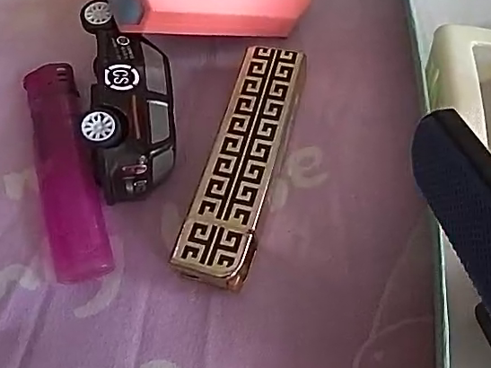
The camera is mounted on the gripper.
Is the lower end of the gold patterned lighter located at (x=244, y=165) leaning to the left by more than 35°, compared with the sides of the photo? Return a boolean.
false
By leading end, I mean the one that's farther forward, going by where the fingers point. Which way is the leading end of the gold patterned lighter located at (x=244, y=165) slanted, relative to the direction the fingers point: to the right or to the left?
right
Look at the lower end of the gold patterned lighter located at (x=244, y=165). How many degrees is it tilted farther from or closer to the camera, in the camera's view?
24° closer
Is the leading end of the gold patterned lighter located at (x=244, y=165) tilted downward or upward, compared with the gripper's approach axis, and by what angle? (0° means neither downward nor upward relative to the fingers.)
31° up
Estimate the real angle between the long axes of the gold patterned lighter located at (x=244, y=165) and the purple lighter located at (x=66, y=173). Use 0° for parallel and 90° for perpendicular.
33°
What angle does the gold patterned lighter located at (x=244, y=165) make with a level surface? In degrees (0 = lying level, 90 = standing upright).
0°
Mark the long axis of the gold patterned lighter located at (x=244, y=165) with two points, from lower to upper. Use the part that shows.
(x=206, y=282) and (x=277, y=45)
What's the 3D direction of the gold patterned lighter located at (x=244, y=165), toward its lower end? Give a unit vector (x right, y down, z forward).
(-0.25, 0.90, -0.35)
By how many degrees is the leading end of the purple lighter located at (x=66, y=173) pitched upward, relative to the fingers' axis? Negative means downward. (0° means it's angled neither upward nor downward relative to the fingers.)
29
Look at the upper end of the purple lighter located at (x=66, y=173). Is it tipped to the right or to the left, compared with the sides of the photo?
left
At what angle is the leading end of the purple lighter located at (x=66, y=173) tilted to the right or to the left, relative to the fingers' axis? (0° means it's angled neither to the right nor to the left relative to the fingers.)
17° left
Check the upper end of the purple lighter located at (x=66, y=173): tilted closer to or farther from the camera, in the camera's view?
farther
